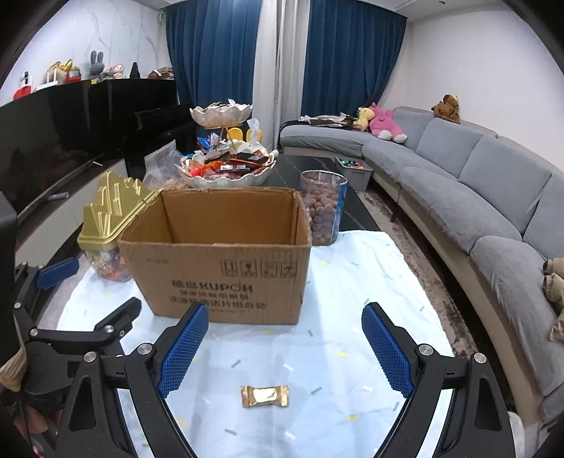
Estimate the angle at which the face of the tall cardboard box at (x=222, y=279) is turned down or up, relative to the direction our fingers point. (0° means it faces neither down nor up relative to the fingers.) 23° down
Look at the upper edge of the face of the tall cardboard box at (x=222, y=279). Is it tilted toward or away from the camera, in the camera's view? Toward the camera
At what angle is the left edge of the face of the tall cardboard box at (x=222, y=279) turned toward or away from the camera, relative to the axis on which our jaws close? 2° toward the camera
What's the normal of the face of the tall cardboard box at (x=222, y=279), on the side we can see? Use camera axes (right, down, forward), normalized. (0.02, 0.56, -0.83)
